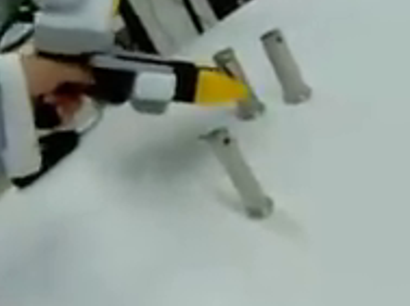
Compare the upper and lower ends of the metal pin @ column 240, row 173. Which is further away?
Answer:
lower
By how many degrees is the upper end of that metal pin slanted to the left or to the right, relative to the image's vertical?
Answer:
left by 29 degrees
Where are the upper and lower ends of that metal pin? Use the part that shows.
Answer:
column 215, row 129 and column 265, row 217
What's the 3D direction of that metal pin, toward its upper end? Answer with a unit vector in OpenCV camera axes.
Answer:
x=-0.45, y=-0.76, z=-0.46
